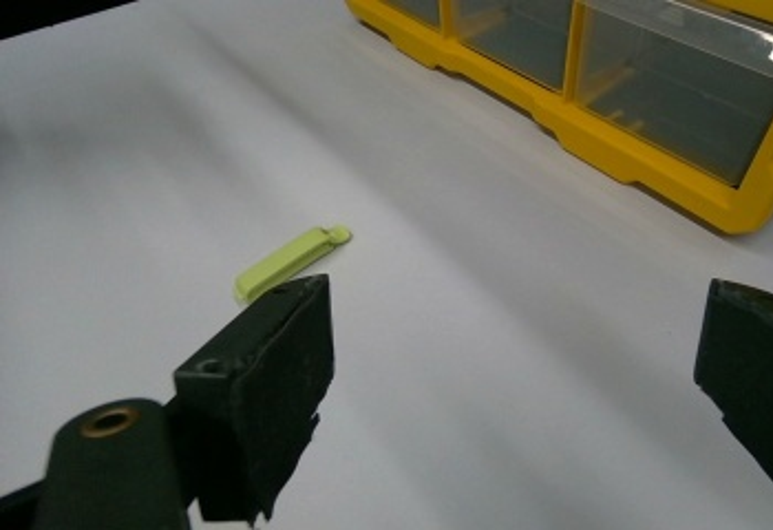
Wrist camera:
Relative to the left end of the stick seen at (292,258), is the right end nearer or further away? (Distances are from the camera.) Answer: Further away.
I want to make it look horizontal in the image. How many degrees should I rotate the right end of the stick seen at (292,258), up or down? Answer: Turn it down by 31 deg.
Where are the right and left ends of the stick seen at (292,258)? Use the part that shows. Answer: (347,225) and (233,294)
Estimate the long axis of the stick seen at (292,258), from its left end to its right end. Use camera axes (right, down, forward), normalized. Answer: (0.79, -0.54, 0.30)
